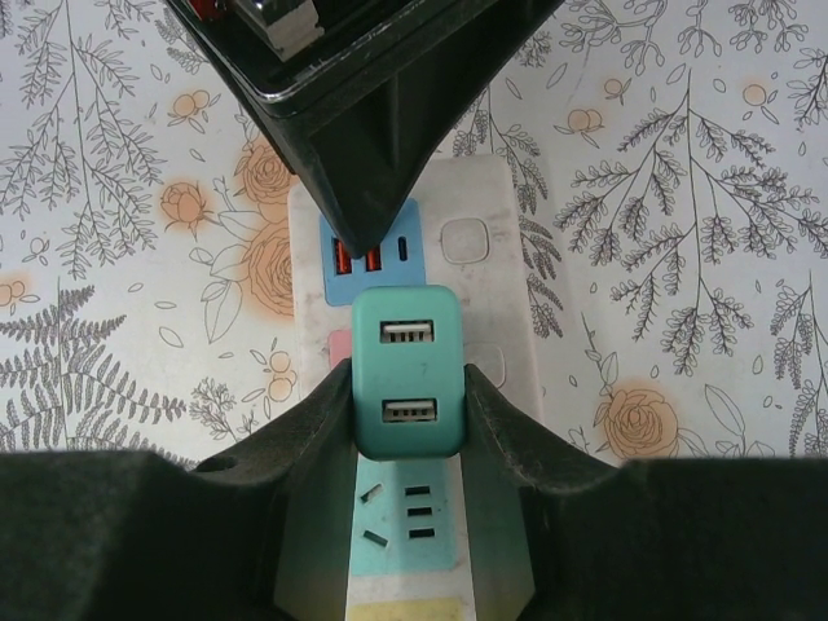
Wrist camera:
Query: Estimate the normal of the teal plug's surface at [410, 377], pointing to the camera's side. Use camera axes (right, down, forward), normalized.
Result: [-0.05, -0.15, -0.99]
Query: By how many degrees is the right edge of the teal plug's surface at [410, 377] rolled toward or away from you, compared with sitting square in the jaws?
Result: Toward by 3°.
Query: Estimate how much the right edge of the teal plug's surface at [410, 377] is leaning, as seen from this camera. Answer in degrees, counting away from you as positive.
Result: -3
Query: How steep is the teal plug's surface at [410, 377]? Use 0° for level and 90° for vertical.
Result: 2°.
